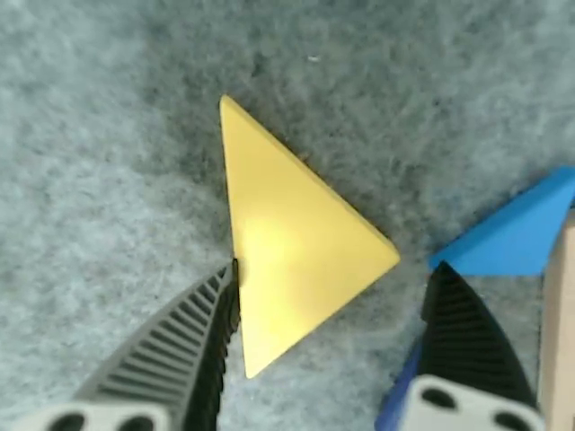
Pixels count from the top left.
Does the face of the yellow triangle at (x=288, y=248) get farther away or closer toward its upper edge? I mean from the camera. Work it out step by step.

Normal (right, down, forward): x=0.02, y=0.41, z=-0.91
Result: closer

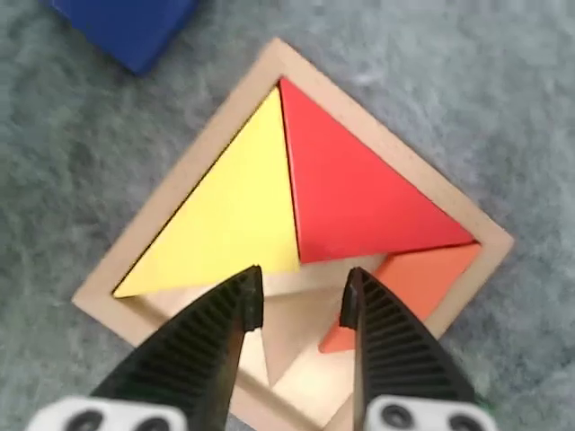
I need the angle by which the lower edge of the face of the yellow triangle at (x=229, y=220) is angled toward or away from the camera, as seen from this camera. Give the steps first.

Normal (right, down, forward): x=0.08, y=0.10, z=-0.99
Result: away by 6 deg

